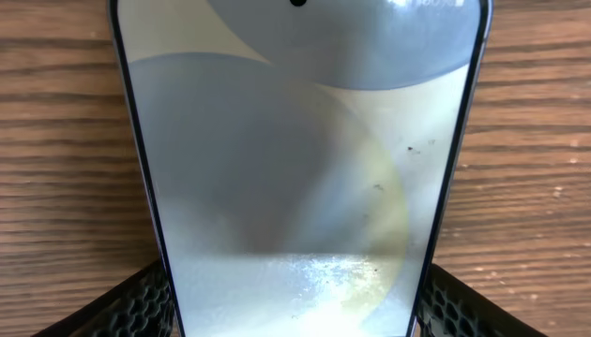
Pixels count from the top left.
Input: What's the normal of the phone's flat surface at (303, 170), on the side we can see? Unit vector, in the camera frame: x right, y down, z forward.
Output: [-0.05, 0.41, -0.91]
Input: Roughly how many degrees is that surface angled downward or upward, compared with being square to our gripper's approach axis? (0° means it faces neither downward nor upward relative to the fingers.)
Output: 2 degrees up
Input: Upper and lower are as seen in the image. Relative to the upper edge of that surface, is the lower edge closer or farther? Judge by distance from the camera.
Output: farther
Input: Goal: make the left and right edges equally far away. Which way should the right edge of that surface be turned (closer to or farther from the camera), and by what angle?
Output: turn it 2 degrees farther from the camera
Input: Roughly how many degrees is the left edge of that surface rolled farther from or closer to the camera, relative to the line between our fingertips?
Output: 2 degrees farther
